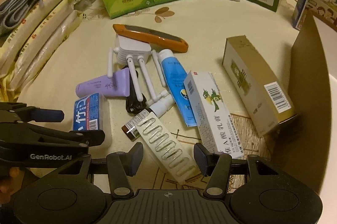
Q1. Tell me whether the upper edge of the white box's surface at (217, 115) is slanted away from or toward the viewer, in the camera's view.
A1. away from the viewer

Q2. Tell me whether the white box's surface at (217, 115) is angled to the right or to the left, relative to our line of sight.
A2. to the right

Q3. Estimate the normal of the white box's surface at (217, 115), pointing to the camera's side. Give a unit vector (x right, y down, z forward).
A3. x=0.28, y=-0.48, z=-0.83

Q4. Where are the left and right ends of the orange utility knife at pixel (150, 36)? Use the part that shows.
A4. (112, 27) and (188, 47)

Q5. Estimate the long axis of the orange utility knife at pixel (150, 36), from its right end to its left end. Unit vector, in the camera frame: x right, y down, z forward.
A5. x=-0.95, y=-0.24, z=-0.20

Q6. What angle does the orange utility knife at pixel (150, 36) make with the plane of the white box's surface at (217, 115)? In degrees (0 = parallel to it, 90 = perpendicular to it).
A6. 1°

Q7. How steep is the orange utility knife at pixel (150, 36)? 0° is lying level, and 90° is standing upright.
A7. 24°

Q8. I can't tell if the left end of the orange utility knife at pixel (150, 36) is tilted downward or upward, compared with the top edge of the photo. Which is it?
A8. upward

